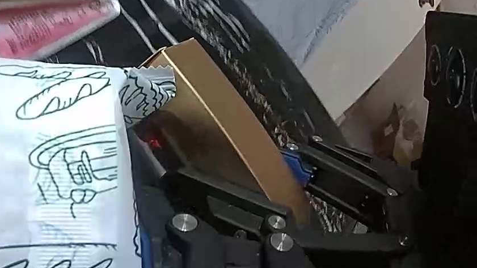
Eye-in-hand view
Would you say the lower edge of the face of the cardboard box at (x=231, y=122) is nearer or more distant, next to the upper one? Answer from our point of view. nearer
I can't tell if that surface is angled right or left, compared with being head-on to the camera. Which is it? right
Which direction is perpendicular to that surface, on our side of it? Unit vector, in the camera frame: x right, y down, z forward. [0.77, -0.51, -0.39]
